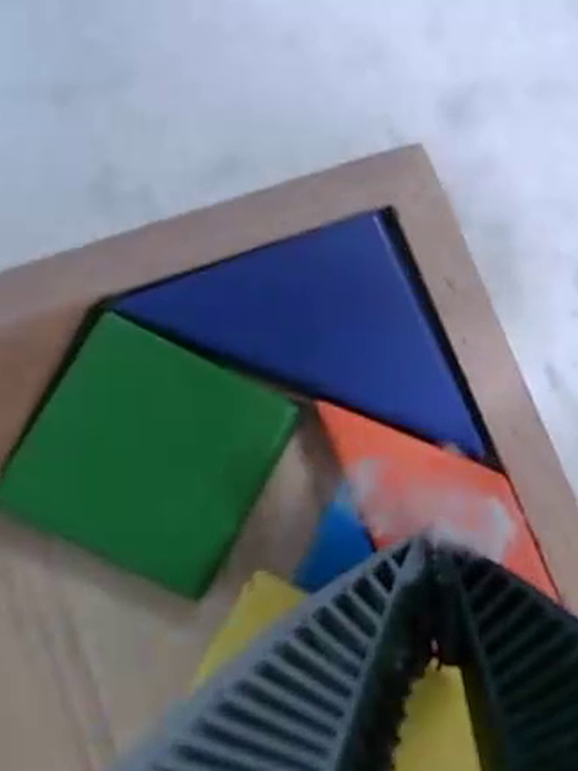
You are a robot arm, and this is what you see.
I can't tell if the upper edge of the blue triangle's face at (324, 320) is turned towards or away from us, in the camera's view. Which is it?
away from us
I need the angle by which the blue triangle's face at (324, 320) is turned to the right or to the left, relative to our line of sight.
2° to the left
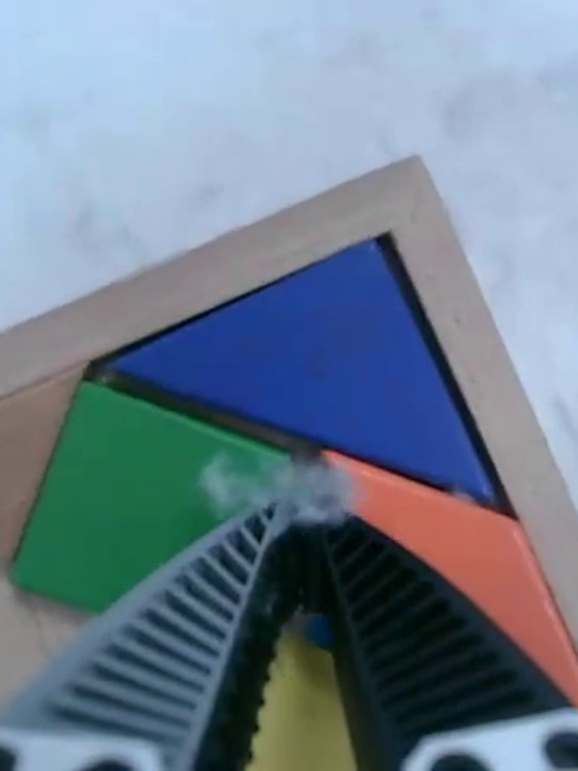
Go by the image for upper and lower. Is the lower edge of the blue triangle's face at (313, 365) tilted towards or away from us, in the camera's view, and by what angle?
4° away from us
